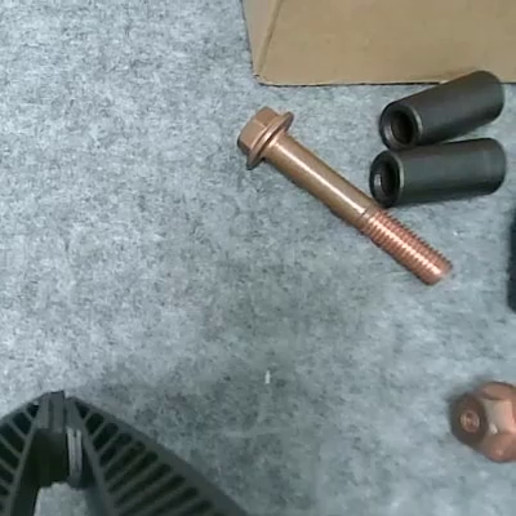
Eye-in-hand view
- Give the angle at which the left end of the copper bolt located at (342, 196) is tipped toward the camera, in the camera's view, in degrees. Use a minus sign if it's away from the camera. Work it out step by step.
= Ends: left (247, 122); right (444, 276)
Axis, right to left (right, down, forward): [-0.75, -0.66, 0.10]
Result: -4
